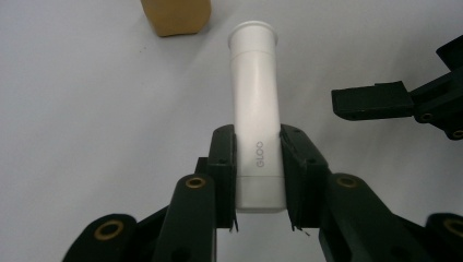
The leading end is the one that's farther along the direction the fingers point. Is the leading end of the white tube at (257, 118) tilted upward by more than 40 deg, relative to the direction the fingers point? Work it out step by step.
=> Ends: upper (251, 21); lower (262, 212)
Axis, lower to upper (right, down, forward): x=-0.02, y=-0.95, z=0.30
Fingers: x=0.00, y=-0.30, z=0.95
Result: yes
